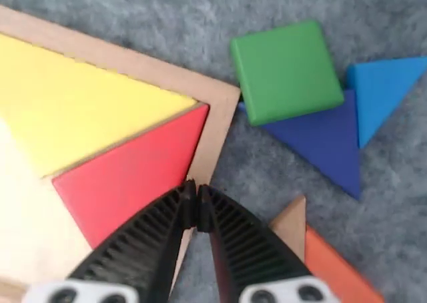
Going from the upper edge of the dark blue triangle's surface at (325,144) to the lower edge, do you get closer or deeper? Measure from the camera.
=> deeper
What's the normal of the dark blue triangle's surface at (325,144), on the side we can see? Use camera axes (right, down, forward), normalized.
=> [0.03, 0.16, -0.99]
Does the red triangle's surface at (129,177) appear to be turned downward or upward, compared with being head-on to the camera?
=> down
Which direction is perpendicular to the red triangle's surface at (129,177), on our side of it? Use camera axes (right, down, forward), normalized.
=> [0.06, 0.17, -0.98]
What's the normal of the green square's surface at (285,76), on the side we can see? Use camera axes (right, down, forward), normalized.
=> [-0.02, -0.13, -0.99]
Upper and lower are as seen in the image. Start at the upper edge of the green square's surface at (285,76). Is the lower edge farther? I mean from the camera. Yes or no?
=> no
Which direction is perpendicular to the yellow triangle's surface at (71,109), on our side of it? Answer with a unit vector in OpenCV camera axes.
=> [0.05, 0.14, -0.99]
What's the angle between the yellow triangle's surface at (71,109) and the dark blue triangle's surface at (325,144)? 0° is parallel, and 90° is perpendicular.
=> 2°
